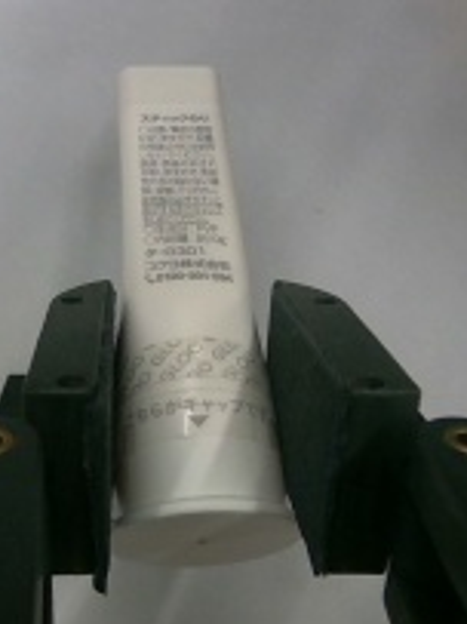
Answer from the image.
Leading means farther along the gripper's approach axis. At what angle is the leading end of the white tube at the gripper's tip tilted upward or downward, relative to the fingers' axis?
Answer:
45° upward.
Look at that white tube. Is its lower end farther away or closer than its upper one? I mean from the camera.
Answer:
Closer.
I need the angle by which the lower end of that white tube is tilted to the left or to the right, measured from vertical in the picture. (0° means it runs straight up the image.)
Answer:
5° to the right.
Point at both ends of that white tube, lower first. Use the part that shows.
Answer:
<212, 564> and <167, 64>
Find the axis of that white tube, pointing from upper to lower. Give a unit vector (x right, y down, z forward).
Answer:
(0.11, 0.84, -0.53)
